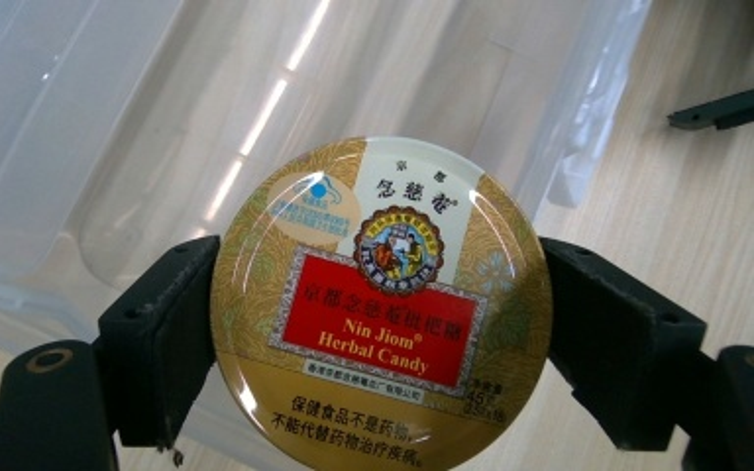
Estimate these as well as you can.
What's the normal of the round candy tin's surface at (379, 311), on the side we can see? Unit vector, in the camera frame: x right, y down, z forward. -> x=0.11, y=-0.03, z=-0.99
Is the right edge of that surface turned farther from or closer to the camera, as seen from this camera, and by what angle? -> farther by 7°
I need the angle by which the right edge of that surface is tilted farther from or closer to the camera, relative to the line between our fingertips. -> farther by 1°
